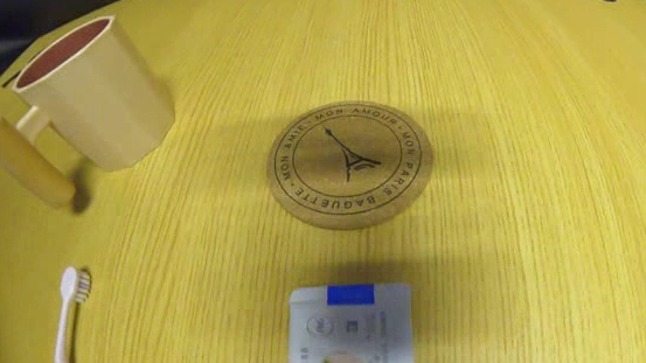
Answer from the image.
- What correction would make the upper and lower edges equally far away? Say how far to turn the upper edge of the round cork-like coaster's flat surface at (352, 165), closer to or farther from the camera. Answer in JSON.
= {"turn": "closer", "degrees": 35}
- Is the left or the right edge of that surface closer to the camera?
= Right
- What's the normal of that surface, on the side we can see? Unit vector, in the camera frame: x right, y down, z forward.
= (-0.19, -0.53, -0.83)
